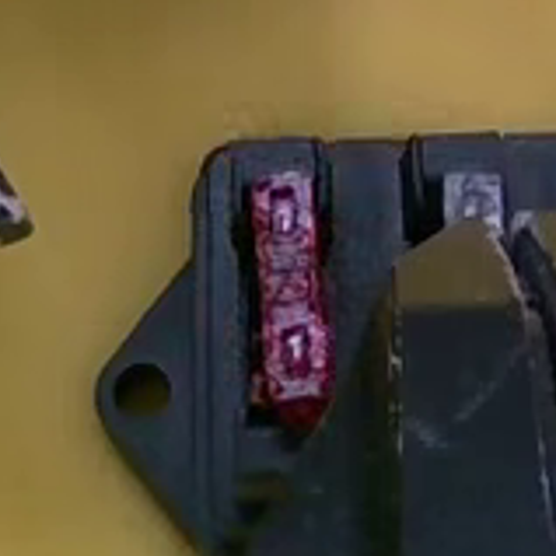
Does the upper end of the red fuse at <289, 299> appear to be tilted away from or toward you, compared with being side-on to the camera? Away from me
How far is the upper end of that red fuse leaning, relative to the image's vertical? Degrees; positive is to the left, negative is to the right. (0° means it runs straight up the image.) 3
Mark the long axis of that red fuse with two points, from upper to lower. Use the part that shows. <283, 172> and <296, 428>
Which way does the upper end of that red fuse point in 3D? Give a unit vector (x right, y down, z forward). (-0.05, -0.94, 0.33)
